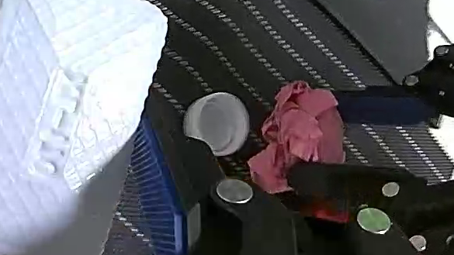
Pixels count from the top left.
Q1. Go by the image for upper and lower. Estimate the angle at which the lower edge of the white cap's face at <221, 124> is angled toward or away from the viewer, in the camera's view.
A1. 8° toward.

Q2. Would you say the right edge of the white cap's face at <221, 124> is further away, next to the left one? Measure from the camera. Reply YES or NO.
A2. YES

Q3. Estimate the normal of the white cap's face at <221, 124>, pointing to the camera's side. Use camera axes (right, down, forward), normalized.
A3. x=0.51, y=-0.11, z=-0.85

